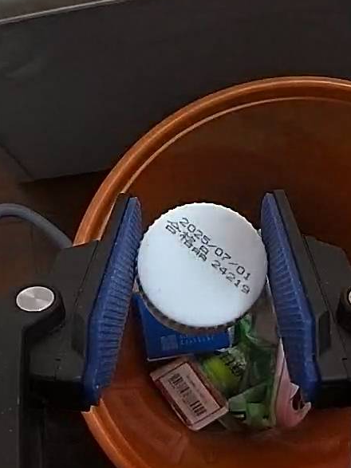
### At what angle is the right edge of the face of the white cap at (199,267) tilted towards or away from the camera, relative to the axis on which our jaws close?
1° away from the camera

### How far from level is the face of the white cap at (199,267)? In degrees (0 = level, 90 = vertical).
5°

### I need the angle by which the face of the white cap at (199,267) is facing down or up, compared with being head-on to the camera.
13° up

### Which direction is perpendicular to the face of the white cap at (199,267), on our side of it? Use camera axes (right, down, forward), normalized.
(-0.03, -0.29, -0.96)

